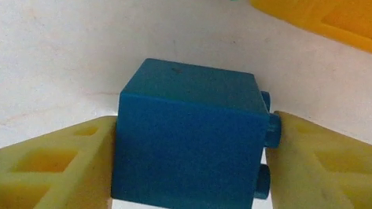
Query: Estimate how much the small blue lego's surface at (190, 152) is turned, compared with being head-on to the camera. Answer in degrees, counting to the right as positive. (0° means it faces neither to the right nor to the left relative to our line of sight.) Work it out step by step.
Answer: Normal (right, down, forward): x=-0.07, y=0.36, z=-0.93
Result: -4
